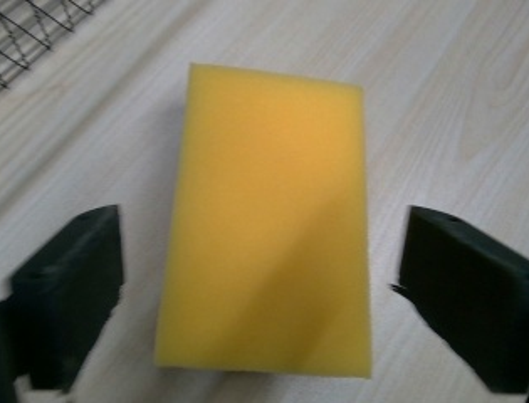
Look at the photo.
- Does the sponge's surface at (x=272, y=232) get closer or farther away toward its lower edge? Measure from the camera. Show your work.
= Normal (right, down, forward): [0.21, -0.30, -0.93]
Result: closer
